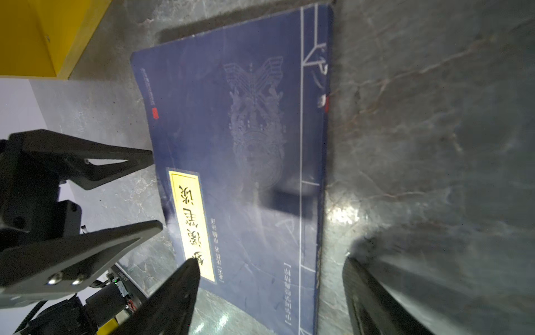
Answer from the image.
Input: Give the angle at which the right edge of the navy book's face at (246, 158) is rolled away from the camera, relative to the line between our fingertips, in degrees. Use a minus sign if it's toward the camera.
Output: -28
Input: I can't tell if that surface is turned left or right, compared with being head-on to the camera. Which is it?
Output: Left.
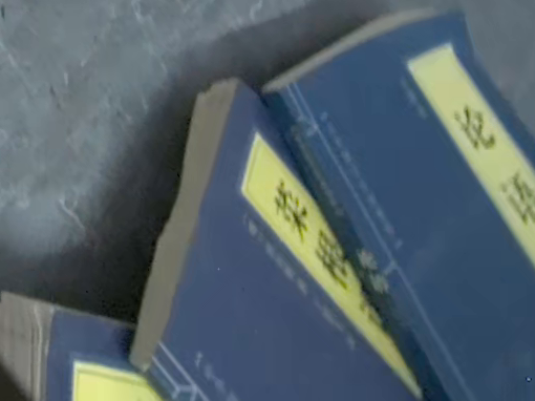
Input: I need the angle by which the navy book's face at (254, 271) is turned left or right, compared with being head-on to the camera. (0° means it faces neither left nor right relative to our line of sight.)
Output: Right by 54 deg.
